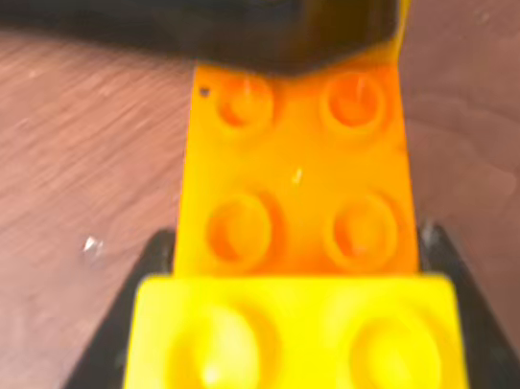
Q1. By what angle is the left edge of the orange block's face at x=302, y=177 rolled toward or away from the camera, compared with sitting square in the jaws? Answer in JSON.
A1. {"direction": "none", "degrees": 0}

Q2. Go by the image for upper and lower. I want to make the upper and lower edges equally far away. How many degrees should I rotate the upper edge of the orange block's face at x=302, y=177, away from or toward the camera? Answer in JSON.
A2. {"turn": "toward", "degrees": 18}

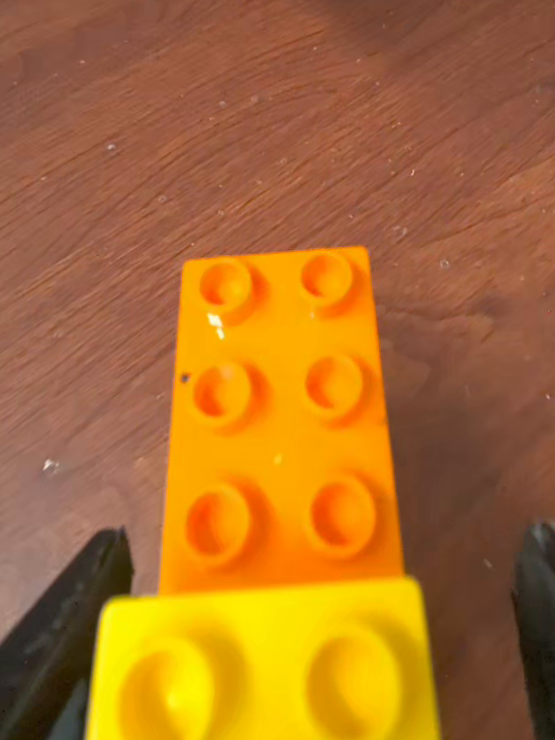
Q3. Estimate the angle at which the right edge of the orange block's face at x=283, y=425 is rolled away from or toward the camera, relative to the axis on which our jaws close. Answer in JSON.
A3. {"direction": "toward", "degrees": 4}

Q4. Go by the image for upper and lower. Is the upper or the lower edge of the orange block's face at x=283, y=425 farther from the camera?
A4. Upper

